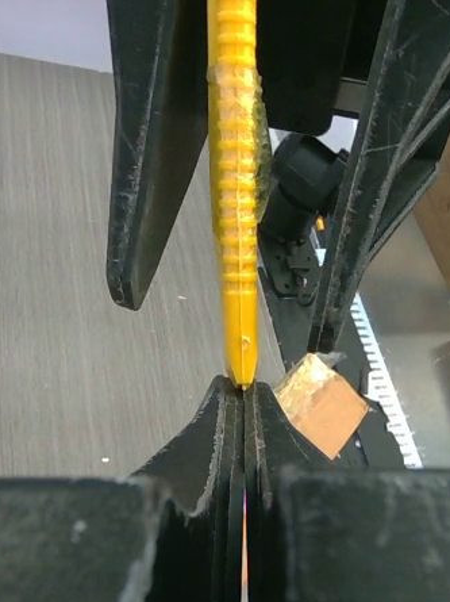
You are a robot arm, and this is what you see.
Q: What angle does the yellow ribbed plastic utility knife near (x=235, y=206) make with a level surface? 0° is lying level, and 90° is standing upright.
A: 44°
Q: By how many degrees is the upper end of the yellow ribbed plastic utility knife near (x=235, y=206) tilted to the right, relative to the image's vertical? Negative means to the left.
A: -2
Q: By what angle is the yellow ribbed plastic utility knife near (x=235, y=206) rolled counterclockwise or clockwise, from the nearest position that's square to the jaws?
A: CCW by 2°
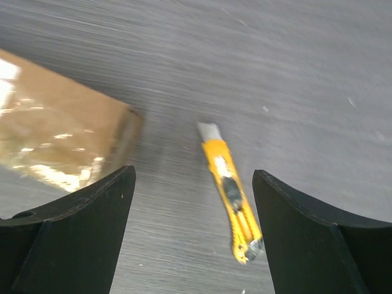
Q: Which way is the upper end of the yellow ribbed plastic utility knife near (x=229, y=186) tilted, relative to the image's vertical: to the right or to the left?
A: left
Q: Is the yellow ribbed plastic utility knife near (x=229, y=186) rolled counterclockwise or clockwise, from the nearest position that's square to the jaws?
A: CCW
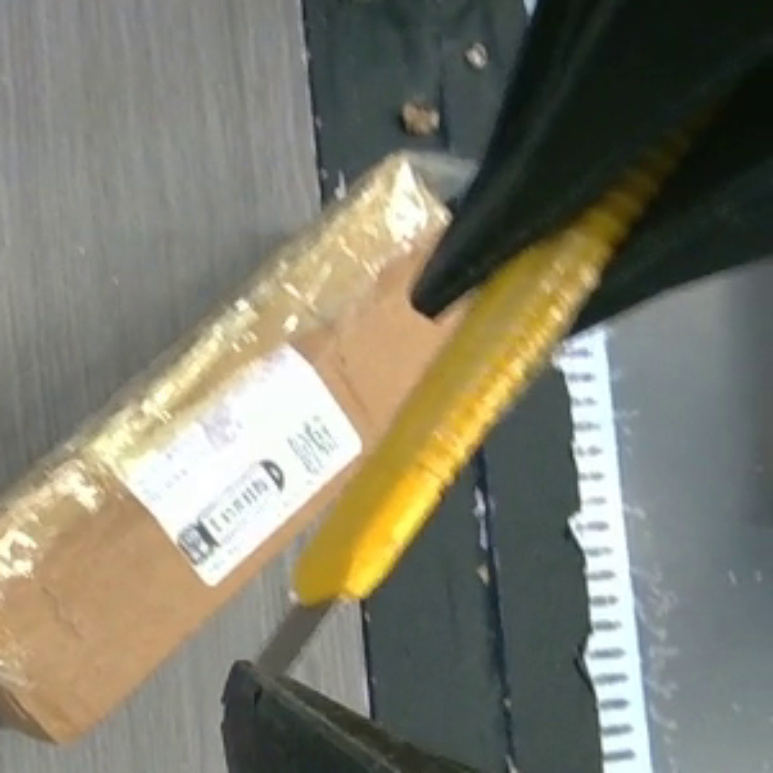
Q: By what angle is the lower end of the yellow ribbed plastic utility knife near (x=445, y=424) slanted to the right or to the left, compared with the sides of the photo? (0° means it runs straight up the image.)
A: left by 38°
